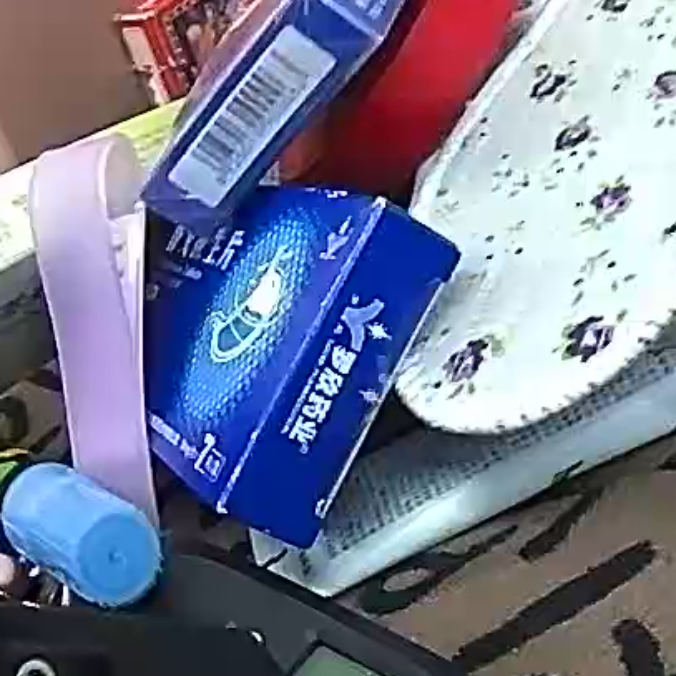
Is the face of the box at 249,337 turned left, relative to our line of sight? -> yes
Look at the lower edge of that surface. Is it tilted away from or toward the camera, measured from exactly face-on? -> toward the camera
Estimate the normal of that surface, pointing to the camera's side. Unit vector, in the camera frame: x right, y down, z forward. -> [-0.71, -0.40, -0.58]
